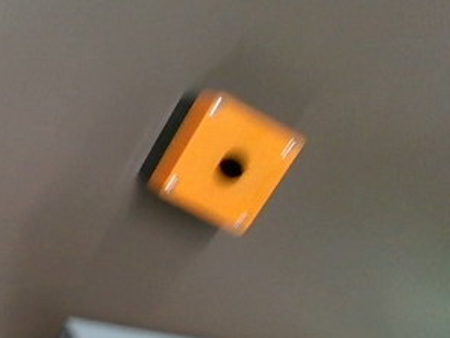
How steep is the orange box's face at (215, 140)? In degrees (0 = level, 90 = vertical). 3 degrees.
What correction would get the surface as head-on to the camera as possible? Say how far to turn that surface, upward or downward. Turn it up by 7 degrees.
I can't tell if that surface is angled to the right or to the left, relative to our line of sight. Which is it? Right.
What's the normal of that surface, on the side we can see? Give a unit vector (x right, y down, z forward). [0.38, 0.15, -0.91]
